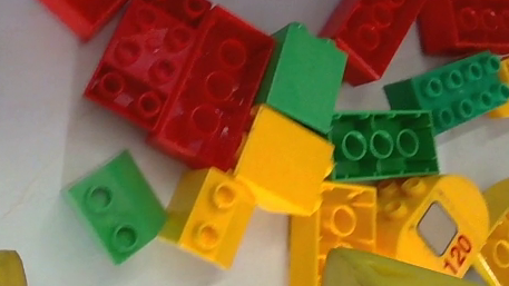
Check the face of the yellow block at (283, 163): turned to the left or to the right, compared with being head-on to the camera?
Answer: To the right
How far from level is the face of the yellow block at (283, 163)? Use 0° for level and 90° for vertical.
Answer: 1 degree
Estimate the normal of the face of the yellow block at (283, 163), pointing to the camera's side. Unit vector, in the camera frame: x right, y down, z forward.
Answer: x=0.50, y=-0.07, z=-0.86
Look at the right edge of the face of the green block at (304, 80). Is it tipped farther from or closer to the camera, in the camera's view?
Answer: Farther from the camera
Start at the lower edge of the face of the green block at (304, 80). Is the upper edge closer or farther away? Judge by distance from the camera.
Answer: Farther away
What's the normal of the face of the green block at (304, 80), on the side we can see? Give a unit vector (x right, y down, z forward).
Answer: x=0.50, y=-0.10, z=-0.86
